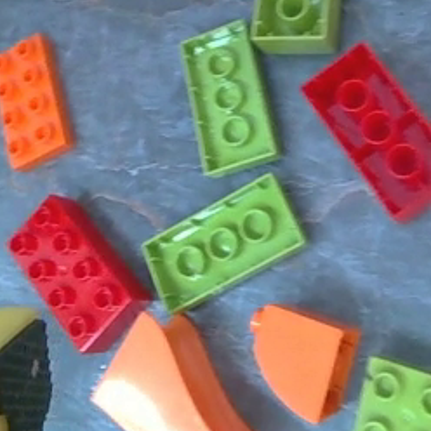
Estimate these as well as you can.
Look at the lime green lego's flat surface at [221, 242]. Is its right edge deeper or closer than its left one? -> Closer
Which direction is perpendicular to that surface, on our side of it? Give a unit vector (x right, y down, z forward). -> (-0.42, -0.14, -0.90)
